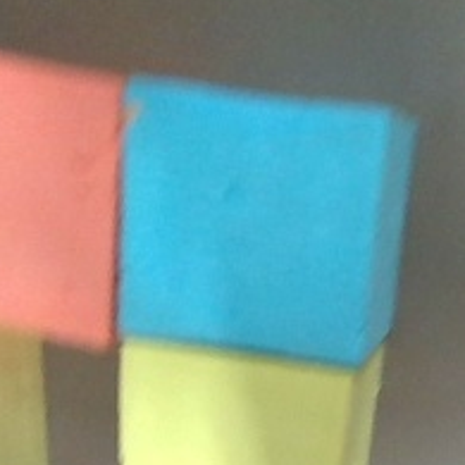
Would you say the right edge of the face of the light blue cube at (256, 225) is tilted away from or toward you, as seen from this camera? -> Toward.
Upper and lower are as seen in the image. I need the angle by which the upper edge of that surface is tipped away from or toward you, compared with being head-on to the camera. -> Toward by 3°.
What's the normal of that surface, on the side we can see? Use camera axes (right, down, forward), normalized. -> (-0.27, 0.06, -0.96)
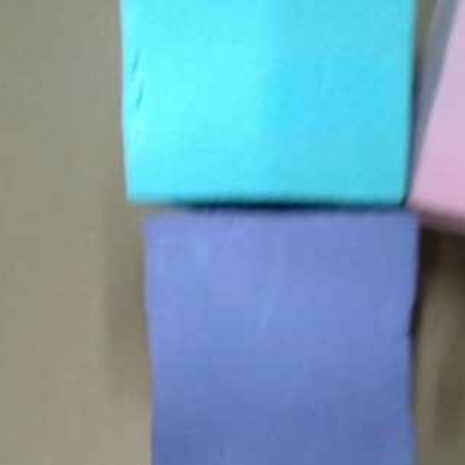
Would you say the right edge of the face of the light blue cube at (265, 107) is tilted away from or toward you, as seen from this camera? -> Toward.
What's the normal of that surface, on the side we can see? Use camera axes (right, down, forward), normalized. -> (-0.20, 0.01, -0.98)
